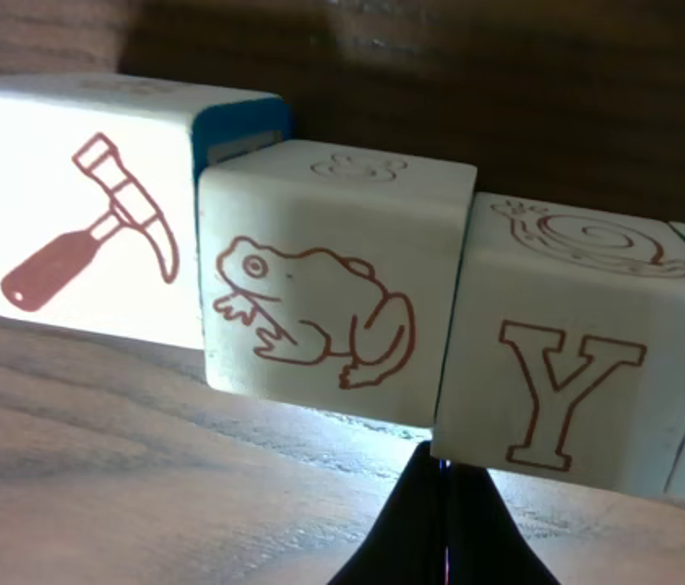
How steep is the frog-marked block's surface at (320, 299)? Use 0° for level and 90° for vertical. 1 degree
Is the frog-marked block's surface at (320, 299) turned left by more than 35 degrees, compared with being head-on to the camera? no
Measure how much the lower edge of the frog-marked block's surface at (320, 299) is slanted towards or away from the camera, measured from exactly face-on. 24 degrees away
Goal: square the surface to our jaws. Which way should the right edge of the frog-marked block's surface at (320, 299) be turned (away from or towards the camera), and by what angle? turn it 6 degrees away from the camera
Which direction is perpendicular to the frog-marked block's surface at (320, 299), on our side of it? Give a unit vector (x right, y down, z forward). [-0.27, 0.37, -0.89]
